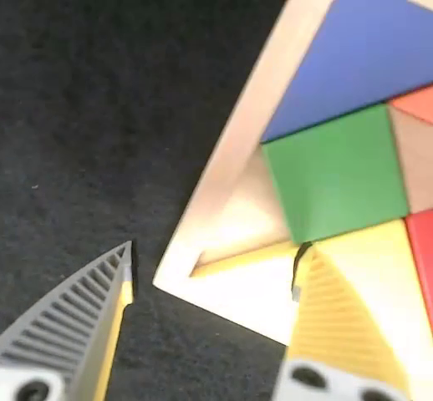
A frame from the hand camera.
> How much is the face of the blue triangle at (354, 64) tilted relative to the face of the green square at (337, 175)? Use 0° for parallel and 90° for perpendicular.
1 degree
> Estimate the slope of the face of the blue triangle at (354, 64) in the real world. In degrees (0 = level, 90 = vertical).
1 degree
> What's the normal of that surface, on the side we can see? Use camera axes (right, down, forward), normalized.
(0.01, 0.32, -0.95)
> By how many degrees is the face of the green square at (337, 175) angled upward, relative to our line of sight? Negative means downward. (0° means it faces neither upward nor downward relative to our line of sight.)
-15
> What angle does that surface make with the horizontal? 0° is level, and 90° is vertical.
1 degree
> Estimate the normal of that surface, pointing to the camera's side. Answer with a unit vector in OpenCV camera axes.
(0.00, 0.31, -0.95)
